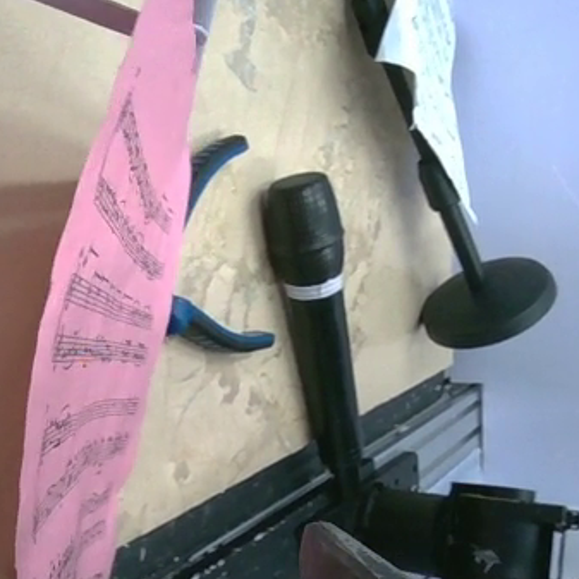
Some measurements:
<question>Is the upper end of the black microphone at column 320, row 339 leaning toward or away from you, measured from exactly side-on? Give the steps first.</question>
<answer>Ends: upper column 293, row 175; lower column 345, row 499
Axis, lower to upper (right, down, forward): [-0.17, -0.90, -0.39]
Result: Toward.</answer>
